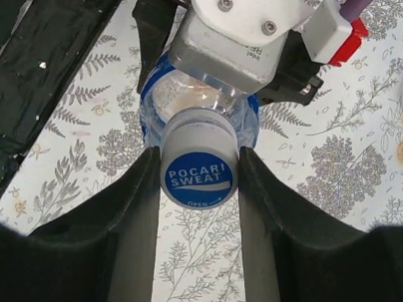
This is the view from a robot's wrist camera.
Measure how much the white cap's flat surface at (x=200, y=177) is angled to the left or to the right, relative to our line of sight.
1° to the left
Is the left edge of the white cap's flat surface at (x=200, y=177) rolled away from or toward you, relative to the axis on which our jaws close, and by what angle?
0°
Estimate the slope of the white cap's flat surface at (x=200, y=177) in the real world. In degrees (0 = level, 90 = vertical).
18°
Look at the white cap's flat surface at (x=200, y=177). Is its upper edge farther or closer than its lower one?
closer
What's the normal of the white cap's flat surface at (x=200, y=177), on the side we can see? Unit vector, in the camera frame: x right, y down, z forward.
(-0.02, 0.50, -0.87)
